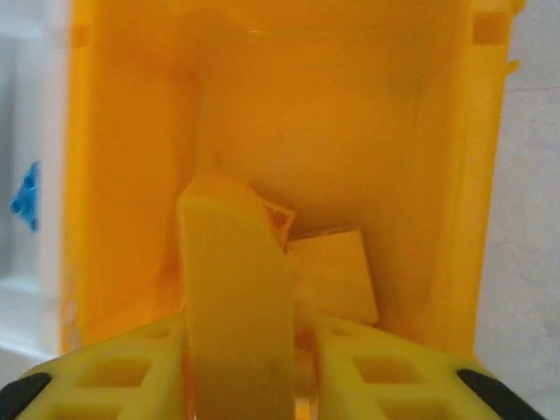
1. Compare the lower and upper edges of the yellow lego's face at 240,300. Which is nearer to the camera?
Upper.
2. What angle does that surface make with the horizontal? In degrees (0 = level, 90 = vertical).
13 degrees.
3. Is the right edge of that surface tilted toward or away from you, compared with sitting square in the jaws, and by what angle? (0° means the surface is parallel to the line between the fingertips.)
Toward by 3 degrees.
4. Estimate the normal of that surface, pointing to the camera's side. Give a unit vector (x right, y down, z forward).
x=0.03, y=0.23, z=-0.97
